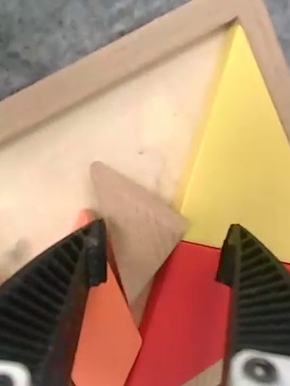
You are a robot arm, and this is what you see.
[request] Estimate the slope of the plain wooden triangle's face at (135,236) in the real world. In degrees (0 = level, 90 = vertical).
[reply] 12 degrees
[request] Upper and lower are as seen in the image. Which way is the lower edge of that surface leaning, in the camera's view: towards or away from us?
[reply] away from us
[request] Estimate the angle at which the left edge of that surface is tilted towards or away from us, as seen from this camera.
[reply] towards us by 5 degrees
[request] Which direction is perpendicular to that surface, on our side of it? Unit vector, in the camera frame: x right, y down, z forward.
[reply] [0.11, 0.22, -0.97]
